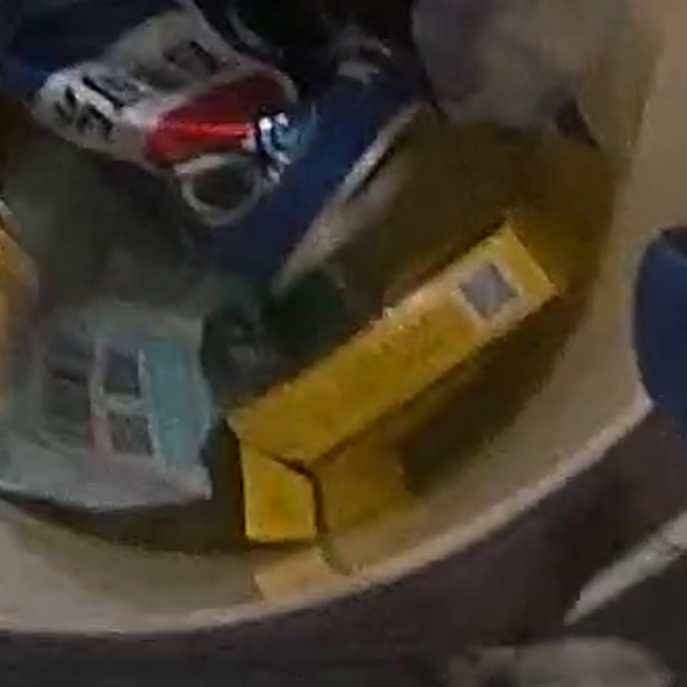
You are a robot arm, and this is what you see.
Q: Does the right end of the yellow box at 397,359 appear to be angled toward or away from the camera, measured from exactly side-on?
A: toward the camera
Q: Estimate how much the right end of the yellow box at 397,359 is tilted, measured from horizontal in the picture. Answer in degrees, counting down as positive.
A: -35
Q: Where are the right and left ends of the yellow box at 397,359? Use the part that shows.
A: 541,257 and 250,457
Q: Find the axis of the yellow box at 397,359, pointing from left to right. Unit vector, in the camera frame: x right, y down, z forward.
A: (0.76, -0.54, -0.36)
